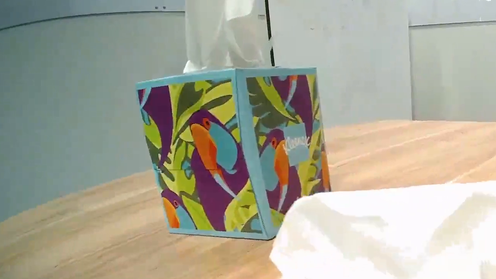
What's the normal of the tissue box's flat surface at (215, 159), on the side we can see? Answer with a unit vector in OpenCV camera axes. (-0.60, 0.19, -0.78)
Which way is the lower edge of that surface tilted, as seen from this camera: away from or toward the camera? away from the camera
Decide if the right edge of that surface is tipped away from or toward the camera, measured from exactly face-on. toward the camera
